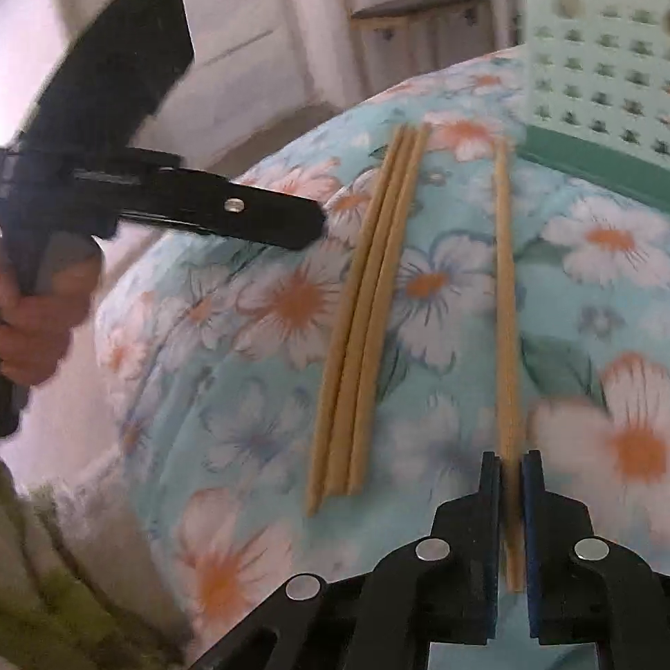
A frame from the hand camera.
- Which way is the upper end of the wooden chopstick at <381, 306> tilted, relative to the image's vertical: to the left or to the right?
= Right
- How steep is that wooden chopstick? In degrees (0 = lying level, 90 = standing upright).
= 1 deg
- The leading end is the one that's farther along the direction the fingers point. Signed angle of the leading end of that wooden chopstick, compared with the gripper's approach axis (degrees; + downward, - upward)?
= -43
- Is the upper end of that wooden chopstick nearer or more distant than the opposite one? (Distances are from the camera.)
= More distant
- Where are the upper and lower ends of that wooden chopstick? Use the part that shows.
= <426, 124> and <356, 493>
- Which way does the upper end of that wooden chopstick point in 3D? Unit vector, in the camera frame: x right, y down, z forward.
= x=0.19, y=-0.81, z=0.55
